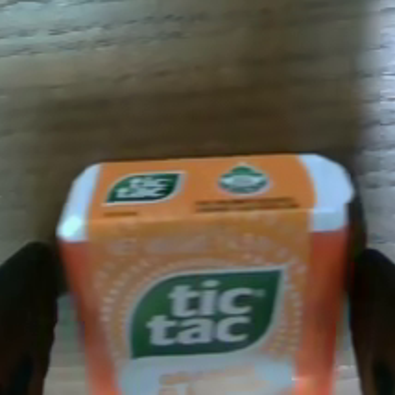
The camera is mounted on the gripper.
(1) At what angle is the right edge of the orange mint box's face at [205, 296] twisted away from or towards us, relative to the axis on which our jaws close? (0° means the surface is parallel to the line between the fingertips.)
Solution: 4° away from us
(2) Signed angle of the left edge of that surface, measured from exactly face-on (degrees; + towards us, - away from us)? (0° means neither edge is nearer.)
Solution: 2
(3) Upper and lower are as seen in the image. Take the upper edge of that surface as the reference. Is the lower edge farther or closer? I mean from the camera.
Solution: farther
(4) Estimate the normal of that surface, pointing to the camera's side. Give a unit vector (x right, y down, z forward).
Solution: [0.01, 0.52, -0.86]
